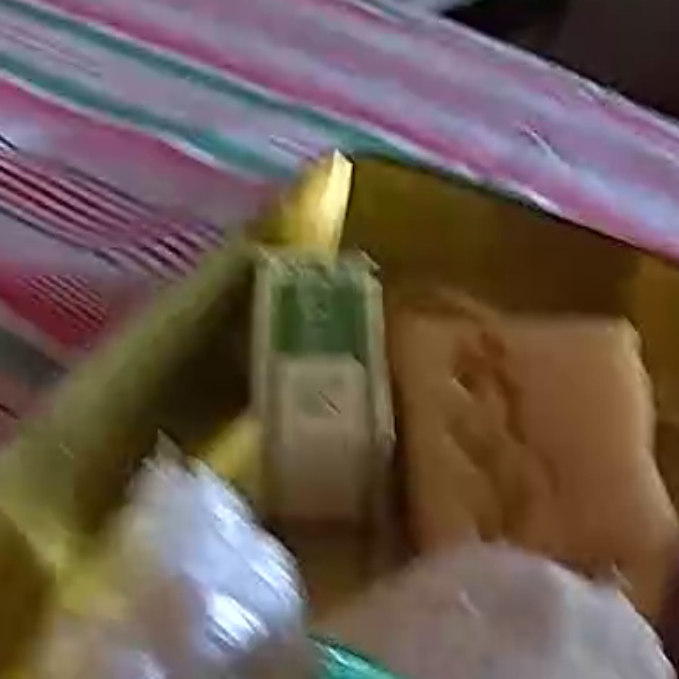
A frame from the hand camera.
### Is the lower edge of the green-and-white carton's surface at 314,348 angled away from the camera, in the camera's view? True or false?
false

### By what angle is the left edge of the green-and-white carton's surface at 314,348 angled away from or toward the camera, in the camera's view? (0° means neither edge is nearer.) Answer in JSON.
{"direction": "toward", "degrees": 5}

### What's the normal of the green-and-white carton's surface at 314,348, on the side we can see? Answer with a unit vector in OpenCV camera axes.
(0.08, -0.78, -0.63)

